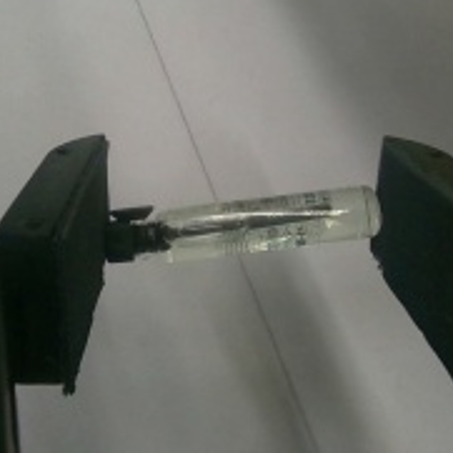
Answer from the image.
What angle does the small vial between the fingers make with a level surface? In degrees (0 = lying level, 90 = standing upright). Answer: 6 deg
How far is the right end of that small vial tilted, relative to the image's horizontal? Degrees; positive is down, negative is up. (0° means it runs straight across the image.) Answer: -8
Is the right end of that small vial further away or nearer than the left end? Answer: further away
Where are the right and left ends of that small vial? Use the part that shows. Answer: (379, 209) and (137, 242)
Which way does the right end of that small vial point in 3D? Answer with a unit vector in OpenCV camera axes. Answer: [0.97, -0.13, 0.19]
